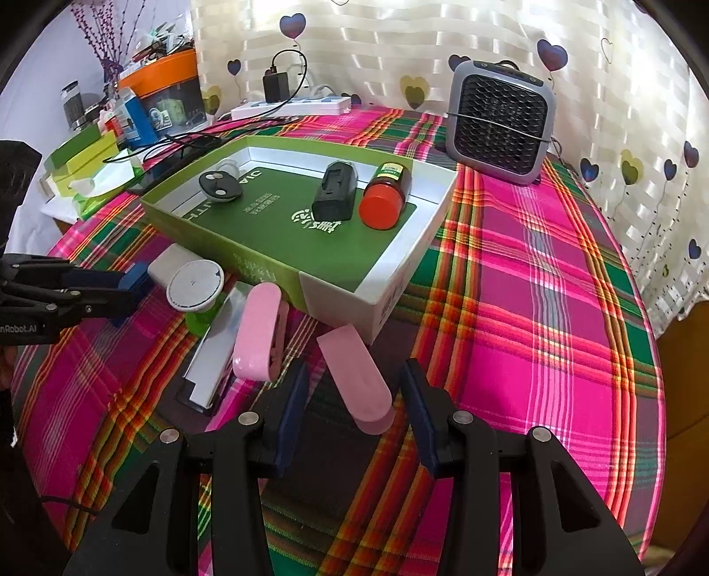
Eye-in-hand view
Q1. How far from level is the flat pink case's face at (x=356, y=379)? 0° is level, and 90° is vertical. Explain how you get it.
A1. Normal (right, down, forward): x=-0.06, y=-0.70, z=-0.71
Up: x=-0.01, y=-0.64, z=-0.77
Result: 5°

